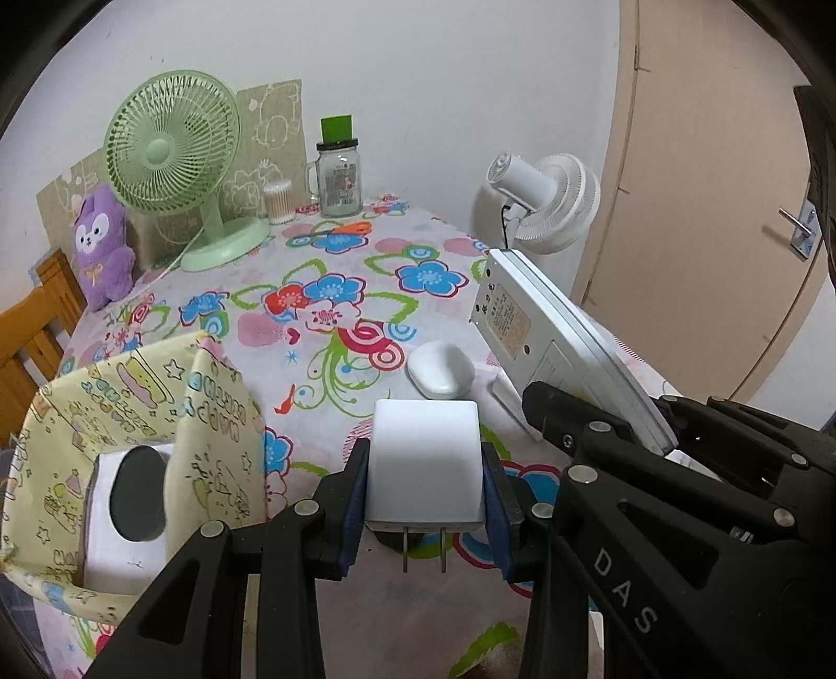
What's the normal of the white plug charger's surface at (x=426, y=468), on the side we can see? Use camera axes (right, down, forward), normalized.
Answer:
(0.06, -0.65, -0.76)
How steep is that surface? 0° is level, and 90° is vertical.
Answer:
8 degrees.
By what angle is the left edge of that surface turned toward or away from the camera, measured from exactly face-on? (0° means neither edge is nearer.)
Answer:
5 degrees toward.
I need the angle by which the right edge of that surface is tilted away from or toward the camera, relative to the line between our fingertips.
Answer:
3 degrees away.
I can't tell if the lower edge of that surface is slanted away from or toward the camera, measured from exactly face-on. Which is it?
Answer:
Toward.
